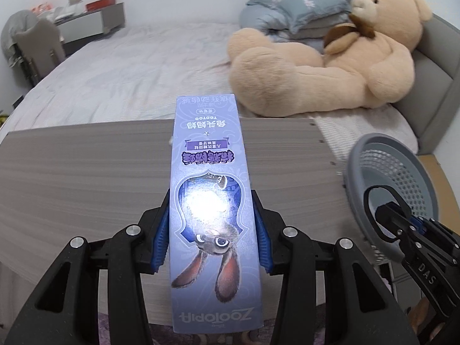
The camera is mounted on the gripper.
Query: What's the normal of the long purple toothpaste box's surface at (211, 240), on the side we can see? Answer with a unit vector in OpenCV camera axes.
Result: (0.09, -0.45, -0.89)
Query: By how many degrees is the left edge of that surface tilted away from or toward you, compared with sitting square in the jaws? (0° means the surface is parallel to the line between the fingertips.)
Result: 0°
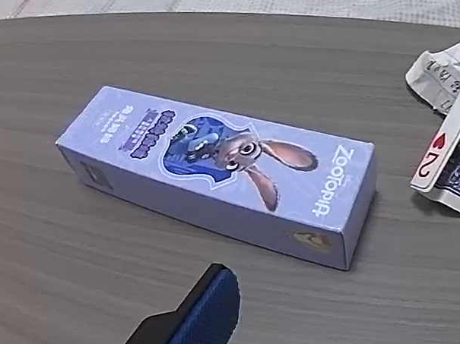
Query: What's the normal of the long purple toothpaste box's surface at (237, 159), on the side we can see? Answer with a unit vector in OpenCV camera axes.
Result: (-0.25, -0.61, -0.76)
